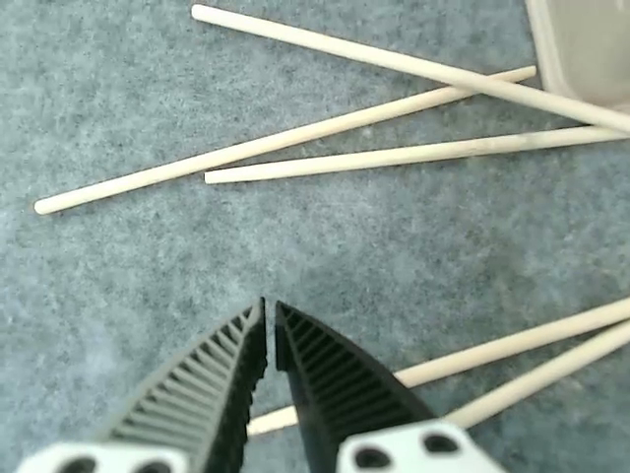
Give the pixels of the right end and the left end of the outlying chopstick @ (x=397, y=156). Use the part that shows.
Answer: (x=629, y=130) and (x=204, y=177)
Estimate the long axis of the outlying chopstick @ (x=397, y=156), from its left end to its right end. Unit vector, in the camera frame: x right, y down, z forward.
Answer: (0.99, -0.10, -0.05)
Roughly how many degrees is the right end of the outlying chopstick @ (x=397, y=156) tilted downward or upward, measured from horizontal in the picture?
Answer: 6° upward
